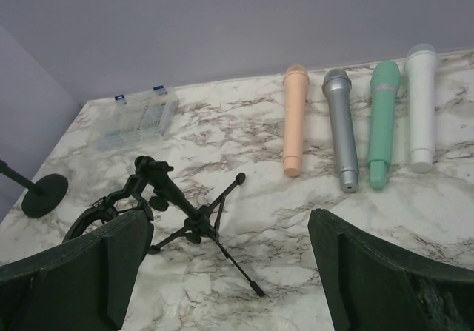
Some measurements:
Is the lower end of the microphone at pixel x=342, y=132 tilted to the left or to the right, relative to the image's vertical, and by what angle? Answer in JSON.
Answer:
{"direction": "right", "degrees": 8}
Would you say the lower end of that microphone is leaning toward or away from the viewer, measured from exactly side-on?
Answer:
Toward.
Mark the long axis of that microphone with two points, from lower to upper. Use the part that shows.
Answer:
x=350, y=192 and x=334, y=69
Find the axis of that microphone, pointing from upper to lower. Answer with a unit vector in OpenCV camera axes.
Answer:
x=-0.08, y=0.84, z=-0.54
